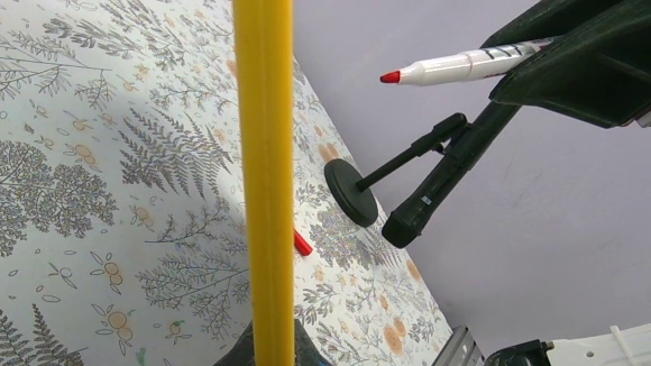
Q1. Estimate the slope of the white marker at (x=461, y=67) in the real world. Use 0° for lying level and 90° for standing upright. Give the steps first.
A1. Ends: left (x=381, y=82); right (x=552, y=48)
Axis, right to left (right, down, forward): (-0.85, 0.23, -0.48)
Up: (0.76, -0.54, -0.36)
Result: 37°.

